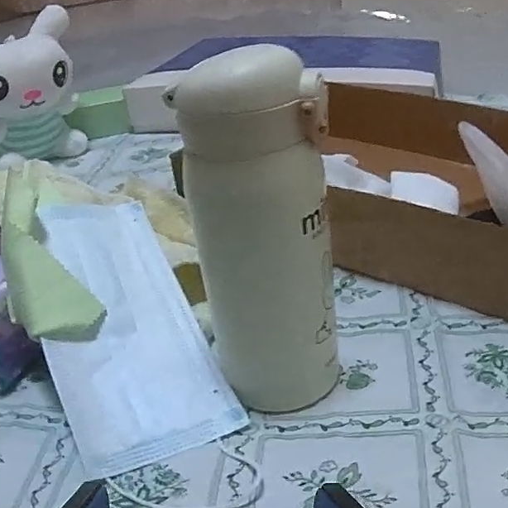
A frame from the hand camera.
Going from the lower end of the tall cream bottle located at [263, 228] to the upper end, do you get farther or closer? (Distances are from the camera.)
closer
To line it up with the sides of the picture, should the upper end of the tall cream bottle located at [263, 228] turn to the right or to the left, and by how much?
turn it to the right by 6 degrees
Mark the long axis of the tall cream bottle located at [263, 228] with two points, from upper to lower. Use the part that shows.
[243, 45] and [279, 412]
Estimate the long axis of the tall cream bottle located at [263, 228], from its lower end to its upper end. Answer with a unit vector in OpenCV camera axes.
x=-0.09, y=-0.89, z=-0.45
